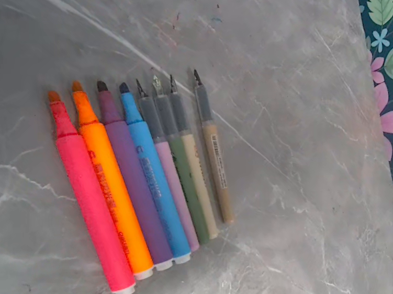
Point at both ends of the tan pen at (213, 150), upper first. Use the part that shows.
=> (196, 69) and (229, 223)
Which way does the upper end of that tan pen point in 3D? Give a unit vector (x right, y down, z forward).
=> x=-0.18, y=-0.97, z=0.18
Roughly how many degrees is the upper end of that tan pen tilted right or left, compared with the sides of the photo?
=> left by 12 deg
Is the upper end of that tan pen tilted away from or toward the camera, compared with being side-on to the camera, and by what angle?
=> away by 10 deg
